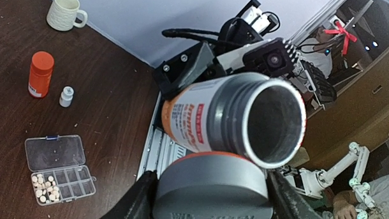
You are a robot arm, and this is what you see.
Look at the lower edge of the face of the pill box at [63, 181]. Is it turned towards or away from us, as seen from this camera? Towards us.
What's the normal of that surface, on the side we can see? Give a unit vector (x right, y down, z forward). [0.49, -0.61, -0.62]
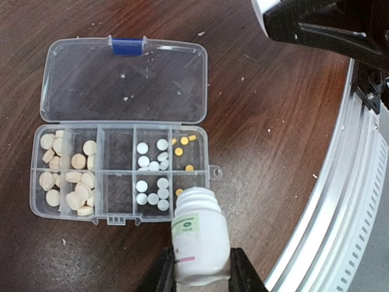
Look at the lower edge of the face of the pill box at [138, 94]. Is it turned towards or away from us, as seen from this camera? Towards us.
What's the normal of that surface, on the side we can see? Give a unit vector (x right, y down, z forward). [0.21, -0.25, -0.94]
